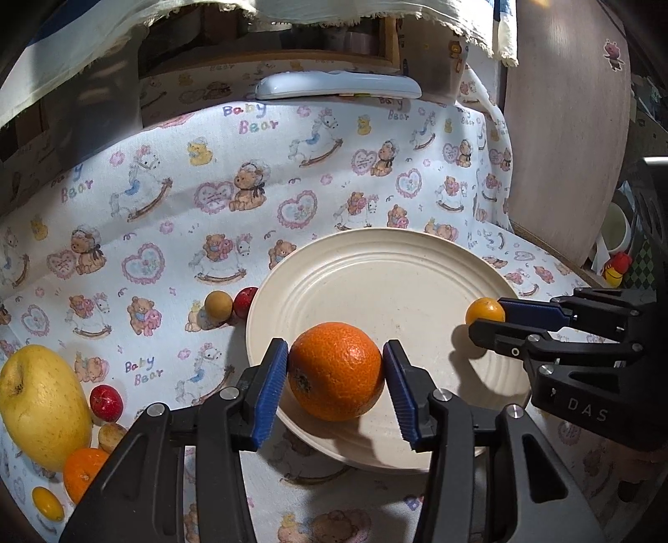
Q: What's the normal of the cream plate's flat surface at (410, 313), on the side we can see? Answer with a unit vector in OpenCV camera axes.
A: (0.02, -0.73, -0.68)
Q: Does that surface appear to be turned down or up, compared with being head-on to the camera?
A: up
